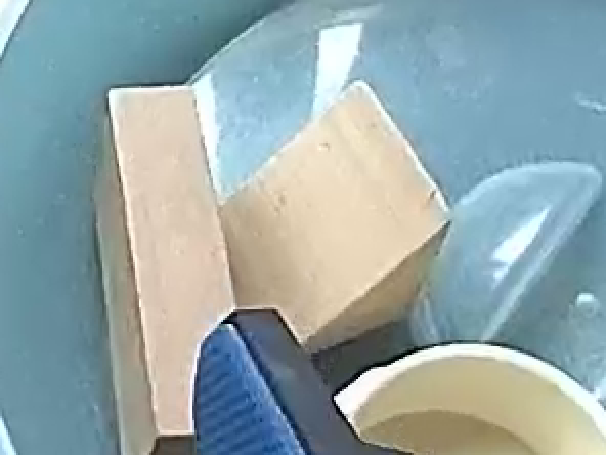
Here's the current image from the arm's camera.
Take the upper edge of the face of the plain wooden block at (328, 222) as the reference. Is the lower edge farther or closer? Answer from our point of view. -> Closer
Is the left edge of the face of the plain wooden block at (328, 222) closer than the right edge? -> No
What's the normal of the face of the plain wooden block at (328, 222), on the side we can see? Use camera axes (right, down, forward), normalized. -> x=-0.41, y=-0.26, z=-0.87
